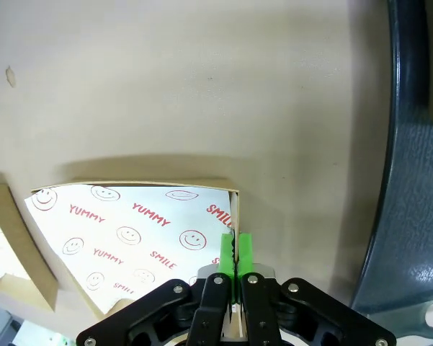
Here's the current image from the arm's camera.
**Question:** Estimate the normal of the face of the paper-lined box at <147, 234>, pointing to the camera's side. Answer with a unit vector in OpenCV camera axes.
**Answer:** x=-0.08, y=0.49, z=-0.87

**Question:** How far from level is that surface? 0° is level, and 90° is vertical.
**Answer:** 5 degrees

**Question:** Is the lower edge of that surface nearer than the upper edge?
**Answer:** no

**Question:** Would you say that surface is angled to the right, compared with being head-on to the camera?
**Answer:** no

